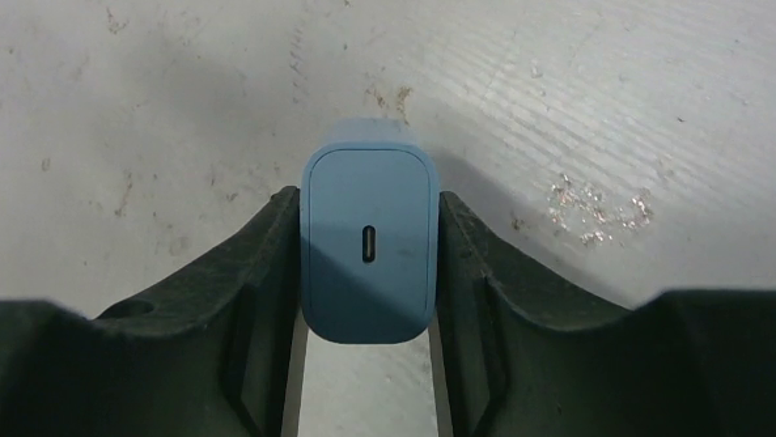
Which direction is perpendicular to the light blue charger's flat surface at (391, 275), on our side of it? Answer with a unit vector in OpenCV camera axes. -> x=0.04, y=0.28, z=-0.96
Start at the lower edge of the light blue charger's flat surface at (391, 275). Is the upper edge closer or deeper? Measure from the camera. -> closer
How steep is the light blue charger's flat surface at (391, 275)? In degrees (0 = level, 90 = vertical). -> 33 degrees
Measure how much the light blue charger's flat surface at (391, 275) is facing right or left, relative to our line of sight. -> 3 degrees right
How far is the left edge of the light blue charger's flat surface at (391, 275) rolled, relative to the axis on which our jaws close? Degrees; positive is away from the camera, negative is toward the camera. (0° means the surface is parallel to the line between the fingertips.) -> -1
